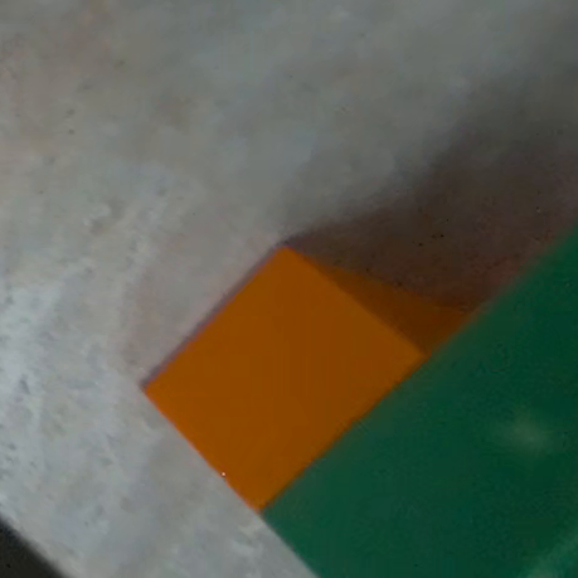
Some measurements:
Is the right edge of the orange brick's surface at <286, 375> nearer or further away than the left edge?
nearer

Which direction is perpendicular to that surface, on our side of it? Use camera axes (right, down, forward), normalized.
(-0.50, -0.18, -0.85)

